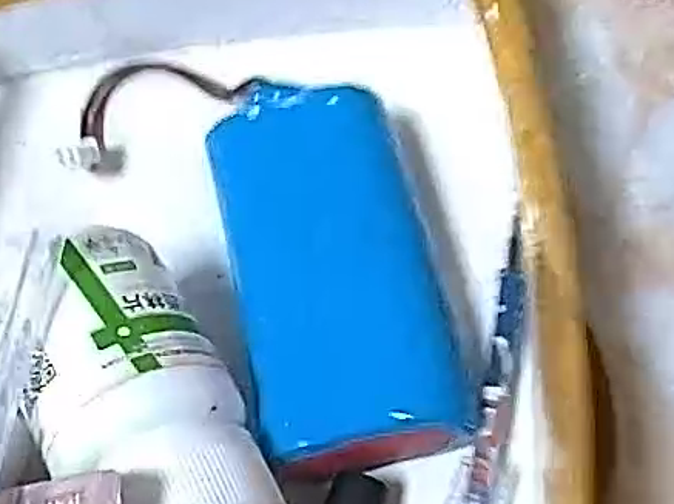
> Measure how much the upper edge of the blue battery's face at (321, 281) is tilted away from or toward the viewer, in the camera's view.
28 deg away
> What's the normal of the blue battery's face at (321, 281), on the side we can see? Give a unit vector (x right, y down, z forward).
(-0.17, -0.49, -0.86)
